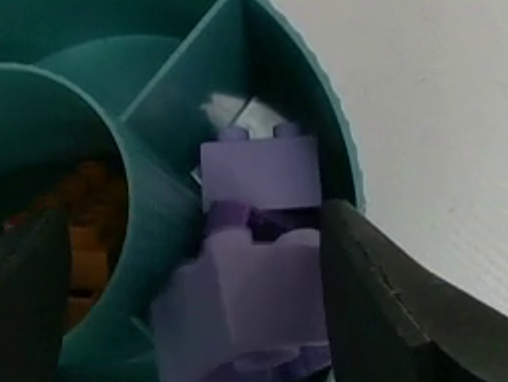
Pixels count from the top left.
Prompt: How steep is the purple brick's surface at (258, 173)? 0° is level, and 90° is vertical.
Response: 12 degrees

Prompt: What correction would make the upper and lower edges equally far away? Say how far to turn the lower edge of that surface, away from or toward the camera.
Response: turn it away from the camera by 11 degrees

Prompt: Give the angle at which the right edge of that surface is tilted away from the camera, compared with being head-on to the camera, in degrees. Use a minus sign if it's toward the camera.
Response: 5

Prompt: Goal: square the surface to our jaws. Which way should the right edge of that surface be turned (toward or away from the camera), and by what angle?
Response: turn it toward the camera by 3 degrees

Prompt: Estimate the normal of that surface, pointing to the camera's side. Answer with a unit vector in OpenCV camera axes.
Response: (0.08, -0.17, -0.98)

